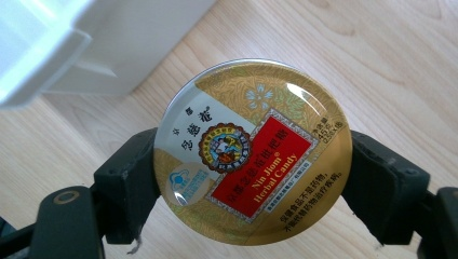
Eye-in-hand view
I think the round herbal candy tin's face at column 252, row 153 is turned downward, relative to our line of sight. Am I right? Yes.
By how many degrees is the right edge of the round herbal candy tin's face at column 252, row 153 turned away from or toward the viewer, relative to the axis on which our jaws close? 0 degrees.
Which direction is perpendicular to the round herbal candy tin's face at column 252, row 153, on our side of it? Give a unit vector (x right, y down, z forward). [0.01, 0.27, -0.96]
